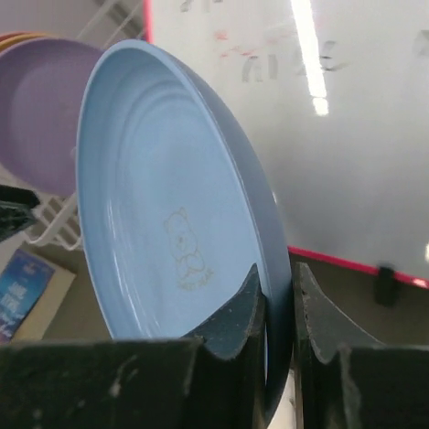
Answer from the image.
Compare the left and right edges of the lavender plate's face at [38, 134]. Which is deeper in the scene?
the right edge
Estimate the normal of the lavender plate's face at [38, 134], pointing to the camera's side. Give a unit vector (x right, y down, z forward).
[0.55, 0.26, -0.80]
